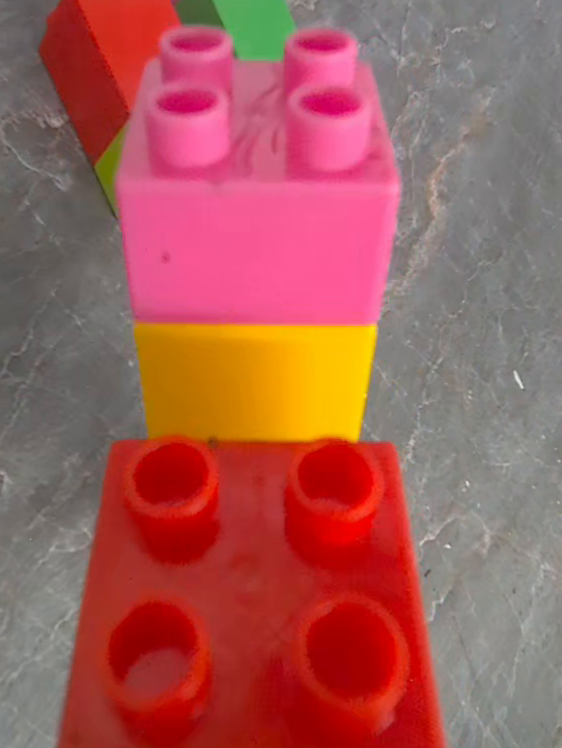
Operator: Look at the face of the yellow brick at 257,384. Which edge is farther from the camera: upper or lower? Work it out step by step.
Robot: Normal (right, down, forward): x=0.07, y=0.67, z=-0.74
Result: Lower
